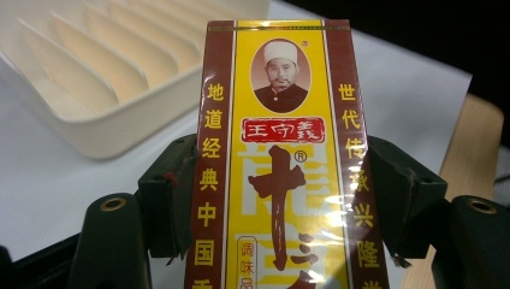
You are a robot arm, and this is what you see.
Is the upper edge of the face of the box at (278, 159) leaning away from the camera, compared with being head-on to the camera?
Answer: Yes
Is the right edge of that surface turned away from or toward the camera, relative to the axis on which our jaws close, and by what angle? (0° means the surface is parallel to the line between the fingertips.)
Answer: Toward the camera by 1°
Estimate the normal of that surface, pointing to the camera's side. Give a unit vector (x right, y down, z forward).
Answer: [-0.03, -0.37, -0.93]
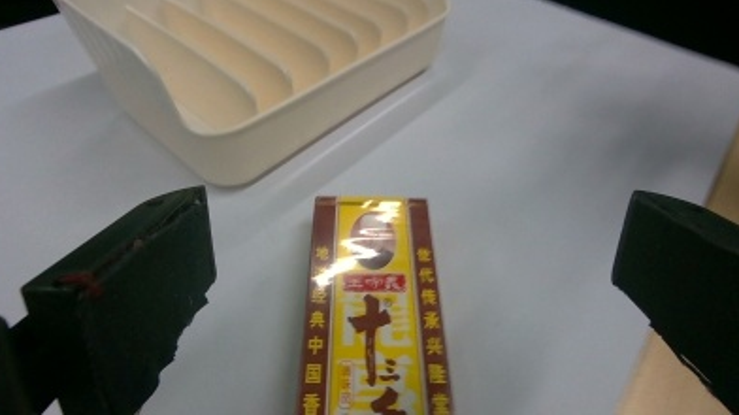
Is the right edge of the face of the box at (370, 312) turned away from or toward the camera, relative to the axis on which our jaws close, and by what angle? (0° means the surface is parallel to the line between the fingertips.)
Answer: Away from the camera by 4°
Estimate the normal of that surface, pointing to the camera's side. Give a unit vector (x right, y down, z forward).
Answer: [0.05, -0.64, -0.77]
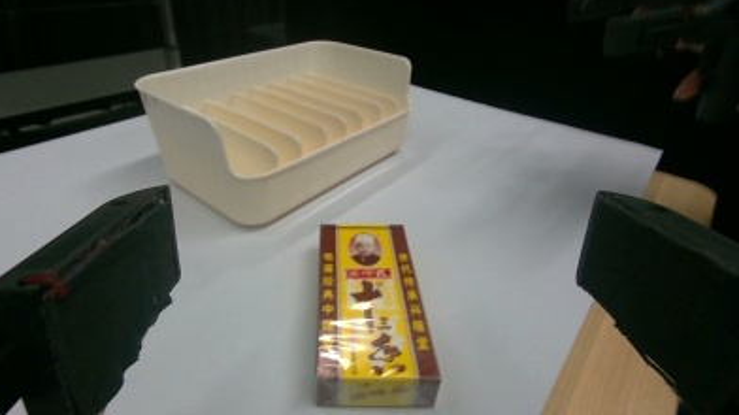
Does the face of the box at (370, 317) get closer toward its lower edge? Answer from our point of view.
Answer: Yes
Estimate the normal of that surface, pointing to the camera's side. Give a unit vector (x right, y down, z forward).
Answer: [0.07, -0.83, -0.56]
